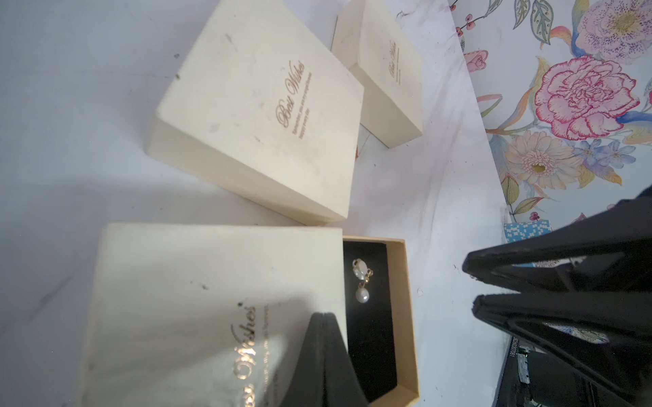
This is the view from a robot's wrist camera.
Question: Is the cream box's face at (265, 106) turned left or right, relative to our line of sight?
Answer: Right

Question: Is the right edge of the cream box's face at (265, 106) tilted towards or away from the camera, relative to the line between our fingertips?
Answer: Away from the camera

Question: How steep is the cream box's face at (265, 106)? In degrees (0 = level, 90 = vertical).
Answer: 0°

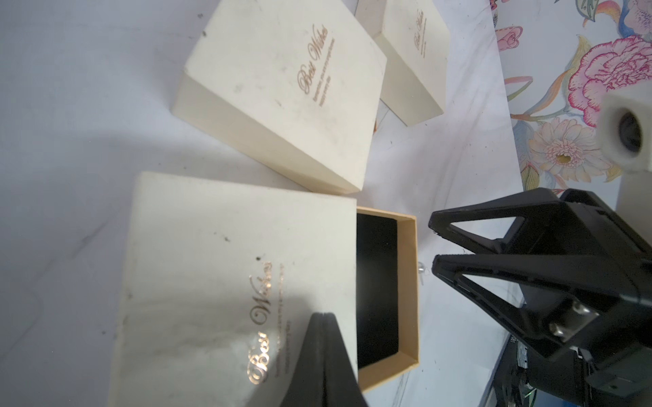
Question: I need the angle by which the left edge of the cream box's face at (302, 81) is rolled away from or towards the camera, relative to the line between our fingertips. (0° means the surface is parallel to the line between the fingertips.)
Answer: Towards the camera by 38°

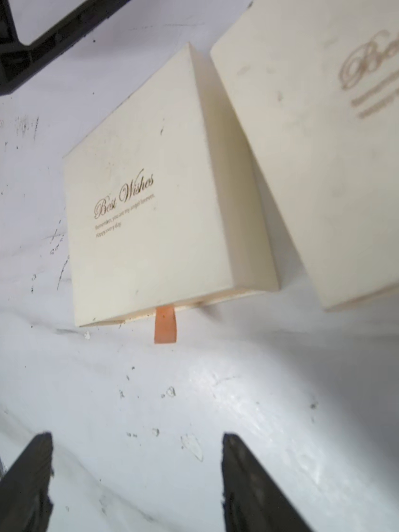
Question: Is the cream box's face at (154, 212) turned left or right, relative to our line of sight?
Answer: Left

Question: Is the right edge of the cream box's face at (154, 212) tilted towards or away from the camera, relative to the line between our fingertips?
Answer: Towards the camera

